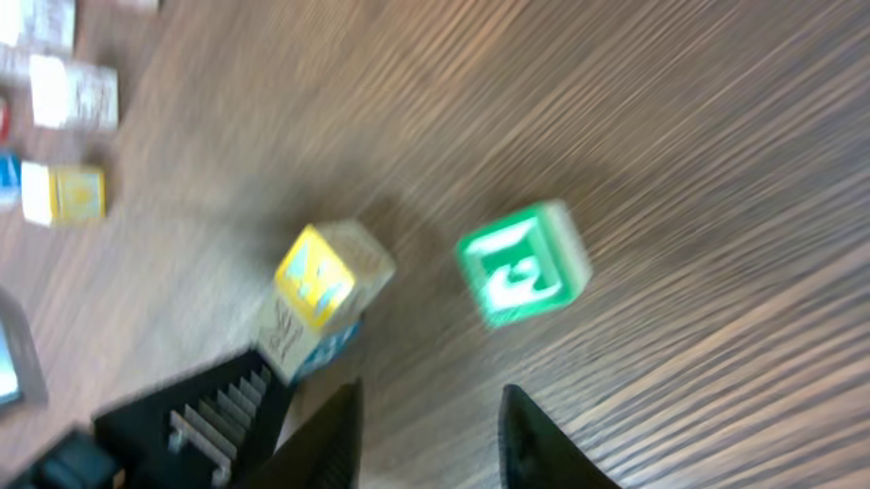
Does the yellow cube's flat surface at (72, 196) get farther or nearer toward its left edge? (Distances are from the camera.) Nearer
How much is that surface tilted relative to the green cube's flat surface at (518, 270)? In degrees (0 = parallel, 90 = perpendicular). 84°
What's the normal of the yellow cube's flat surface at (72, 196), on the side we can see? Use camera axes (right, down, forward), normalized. x=0.85, y=0.20, z=-0.49
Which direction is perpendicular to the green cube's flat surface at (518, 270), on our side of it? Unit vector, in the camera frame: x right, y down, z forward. x=-0.42, y=0.16, z=-0.89
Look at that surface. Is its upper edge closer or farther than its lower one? Closer
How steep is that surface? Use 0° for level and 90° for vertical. 2°
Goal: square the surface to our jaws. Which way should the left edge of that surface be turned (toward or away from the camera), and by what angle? Turn it toward the camera by 25°
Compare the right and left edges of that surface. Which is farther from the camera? Left
